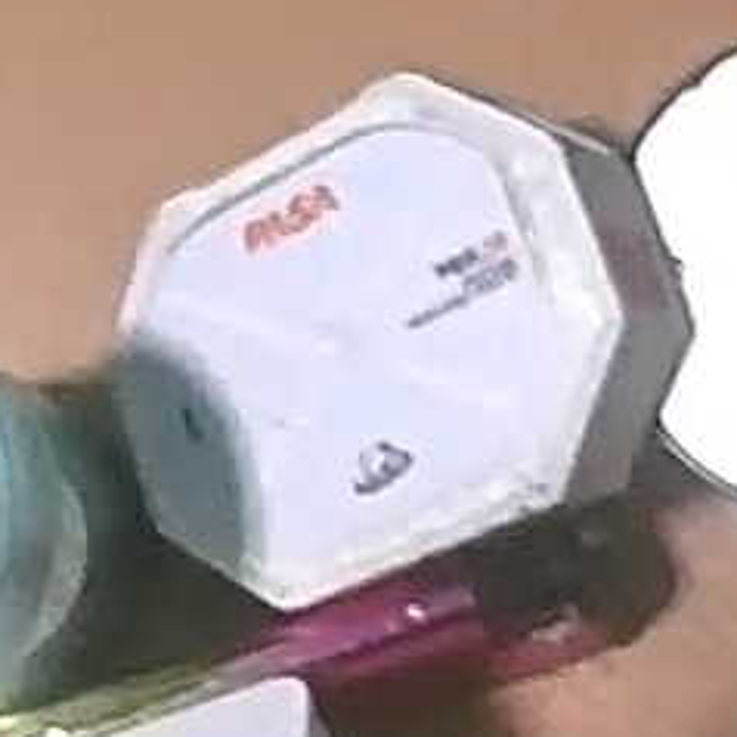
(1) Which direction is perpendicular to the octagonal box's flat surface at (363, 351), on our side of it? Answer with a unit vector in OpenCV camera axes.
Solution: x=-0.49, y=-0.03, z=-0.87
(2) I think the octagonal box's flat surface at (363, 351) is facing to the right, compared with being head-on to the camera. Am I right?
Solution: No.
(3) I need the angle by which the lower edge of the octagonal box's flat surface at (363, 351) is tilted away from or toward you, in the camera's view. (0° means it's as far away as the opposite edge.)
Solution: 3° toward.
